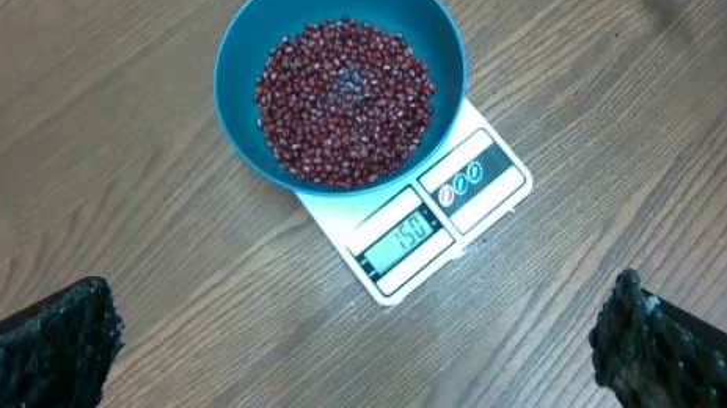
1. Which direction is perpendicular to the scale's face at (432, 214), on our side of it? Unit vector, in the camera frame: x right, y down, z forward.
[-0.01, -0.07, -1.00]
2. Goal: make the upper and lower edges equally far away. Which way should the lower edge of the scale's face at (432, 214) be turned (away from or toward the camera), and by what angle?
turn it away from the camera by 3°
